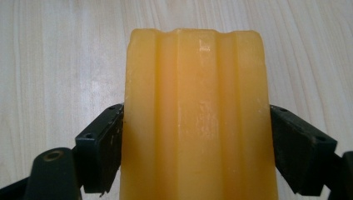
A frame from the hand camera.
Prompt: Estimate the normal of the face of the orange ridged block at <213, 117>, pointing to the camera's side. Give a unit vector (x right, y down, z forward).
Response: [0.06, -0.18, -0.98]

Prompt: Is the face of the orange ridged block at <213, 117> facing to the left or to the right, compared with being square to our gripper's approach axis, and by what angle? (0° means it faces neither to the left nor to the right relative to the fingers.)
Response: 3 deg to the right

